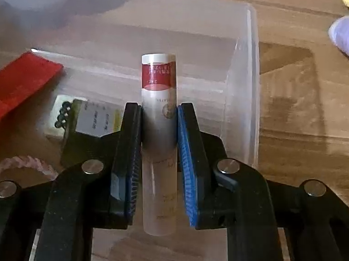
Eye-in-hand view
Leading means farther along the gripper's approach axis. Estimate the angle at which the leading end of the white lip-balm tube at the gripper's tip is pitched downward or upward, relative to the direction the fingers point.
up by 67°
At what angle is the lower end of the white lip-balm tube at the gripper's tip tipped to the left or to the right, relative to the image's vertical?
right by 1°
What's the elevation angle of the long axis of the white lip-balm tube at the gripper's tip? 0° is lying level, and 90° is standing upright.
38°
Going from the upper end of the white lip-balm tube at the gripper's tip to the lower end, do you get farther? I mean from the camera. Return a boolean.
true
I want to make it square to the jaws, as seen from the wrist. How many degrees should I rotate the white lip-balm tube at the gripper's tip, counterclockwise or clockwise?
turn it CW by 1°
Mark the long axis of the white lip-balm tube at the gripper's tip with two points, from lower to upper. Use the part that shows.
161,235 and 157,53
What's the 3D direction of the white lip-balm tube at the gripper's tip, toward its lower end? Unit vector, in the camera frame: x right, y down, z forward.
(0.02, 0.99, 0.16)
